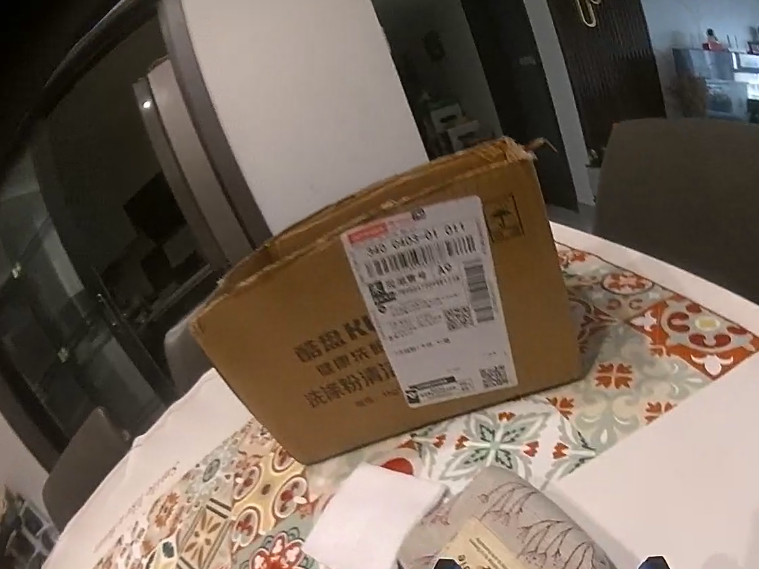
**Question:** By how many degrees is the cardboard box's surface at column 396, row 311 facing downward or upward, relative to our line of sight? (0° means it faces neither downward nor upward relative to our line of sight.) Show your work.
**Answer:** Normal (right, down, forward): x=-0.15, y=0.42, z=-0.89
Result: Down by 29 deg.

